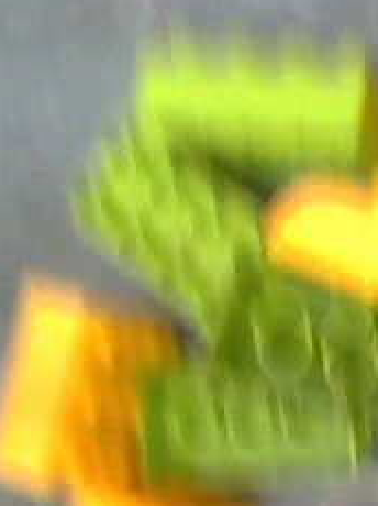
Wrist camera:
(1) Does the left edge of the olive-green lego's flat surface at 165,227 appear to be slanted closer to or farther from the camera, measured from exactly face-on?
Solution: farther
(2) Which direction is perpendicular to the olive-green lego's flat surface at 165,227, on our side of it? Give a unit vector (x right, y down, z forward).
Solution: x=-0.63, y=-0.20, z=-0.75
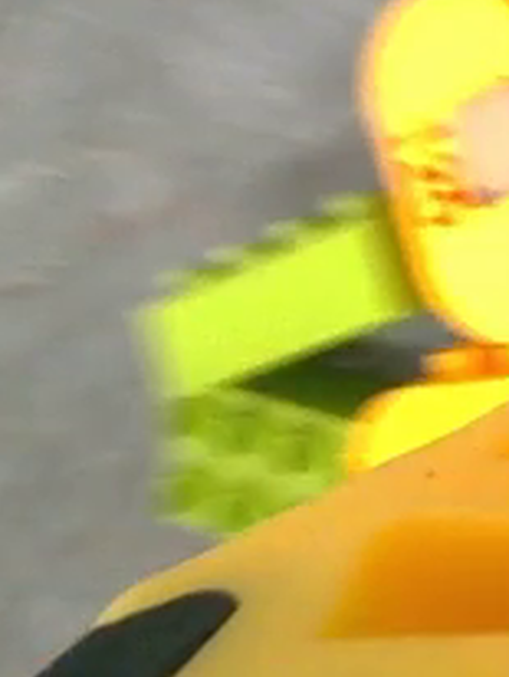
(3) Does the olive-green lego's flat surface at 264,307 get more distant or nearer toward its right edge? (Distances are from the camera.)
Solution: nearer
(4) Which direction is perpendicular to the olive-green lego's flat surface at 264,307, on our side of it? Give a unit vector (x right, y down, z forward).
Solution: x=-0.77, y=0.19, z=-0.60
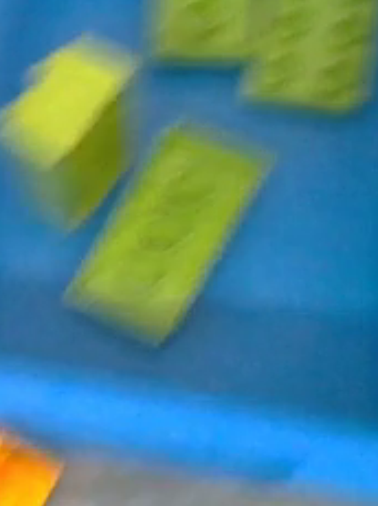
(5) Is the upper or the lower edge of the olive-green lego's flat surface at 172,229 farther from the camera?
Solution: upper
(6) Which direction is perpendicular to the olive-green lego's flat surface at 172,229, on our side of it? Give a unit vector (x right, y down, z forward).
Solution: x=0.10, y=-0.22, z=-0.97
